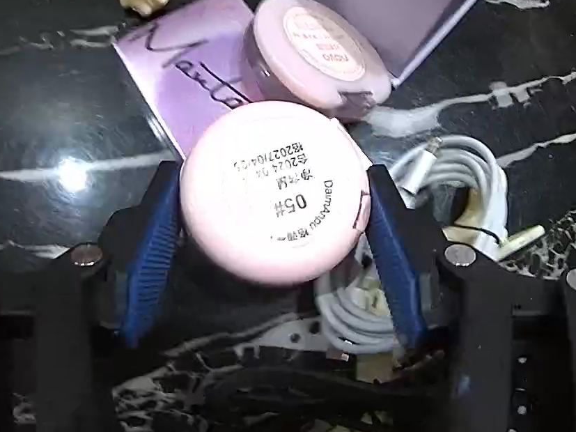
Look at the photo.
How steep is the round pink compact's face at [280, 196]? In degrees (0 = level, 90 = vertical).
2 degrees

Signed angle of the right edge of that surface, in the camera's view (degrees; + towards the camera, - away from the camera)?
-11

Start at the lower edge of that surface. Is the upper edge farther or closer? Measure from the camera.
Farther

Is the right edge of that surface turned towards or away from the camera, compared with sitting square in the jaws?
Away

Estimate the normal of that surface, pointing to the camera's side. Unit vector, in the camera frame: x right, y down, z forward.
(0.20, -0.18, -0.96)

